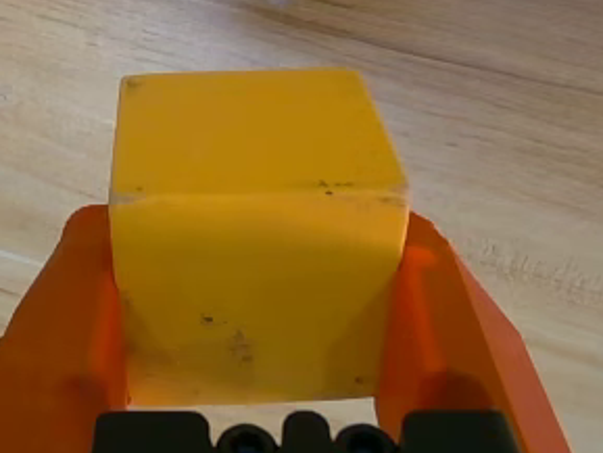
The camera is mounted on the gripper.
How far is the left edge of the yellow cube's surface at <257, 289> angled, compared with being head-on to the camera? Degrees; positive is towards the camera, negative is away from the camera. 5
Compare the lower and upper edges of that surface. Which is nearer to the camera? The upper edge
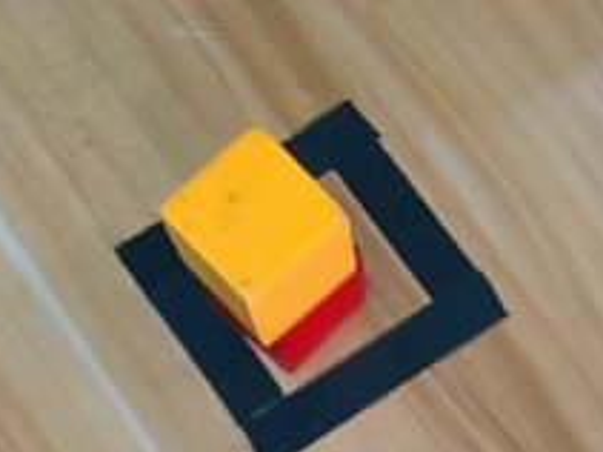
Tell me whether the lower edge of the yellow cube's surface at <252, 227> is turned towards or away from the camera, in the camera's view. Towards the camera
